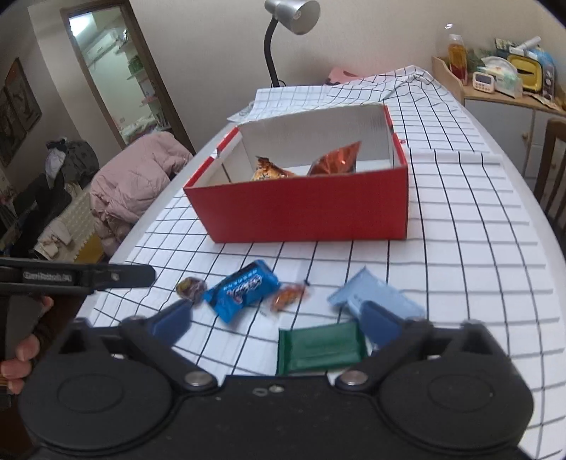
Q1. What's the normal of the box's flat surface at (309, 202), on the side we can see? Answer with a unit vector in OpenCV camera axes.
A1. x=-0.20, y=0.76, z=-0.62

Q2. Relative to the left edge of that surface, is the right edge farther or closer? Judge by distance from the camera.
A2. closer

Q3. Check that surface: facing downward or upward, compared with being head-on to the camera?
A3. downward

